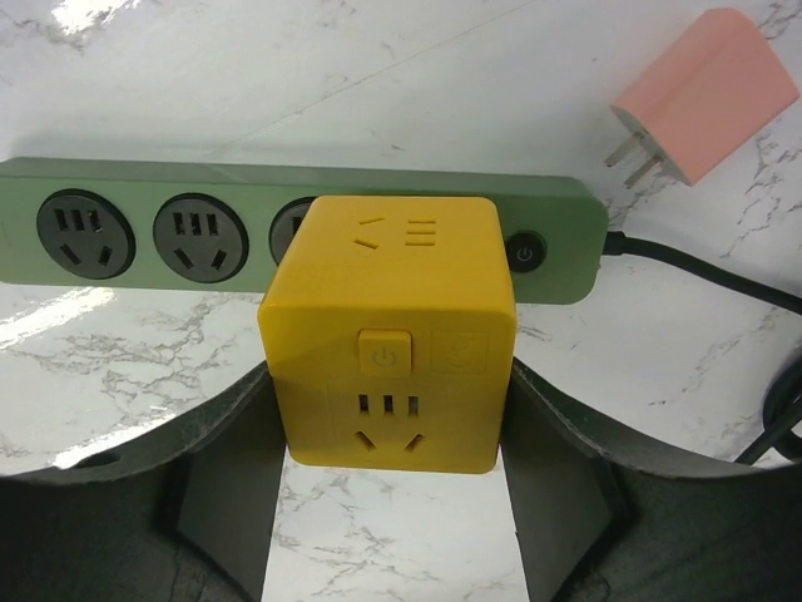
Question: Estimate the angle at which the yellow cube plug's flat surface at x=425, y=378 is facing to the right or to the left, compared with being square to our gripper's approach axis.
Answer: To the left by 4°.

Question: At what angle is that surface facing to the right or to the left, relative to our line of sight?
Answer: To the left by 2°.

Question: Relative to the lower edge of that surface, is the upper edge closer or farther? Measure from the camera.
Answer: Closer.

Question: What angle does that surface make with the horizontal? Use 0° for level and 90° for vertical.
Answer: 5°.

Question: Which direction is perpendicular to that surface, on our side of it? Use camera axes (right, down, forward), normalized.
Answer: [-0.06, 0.54, -0.84]

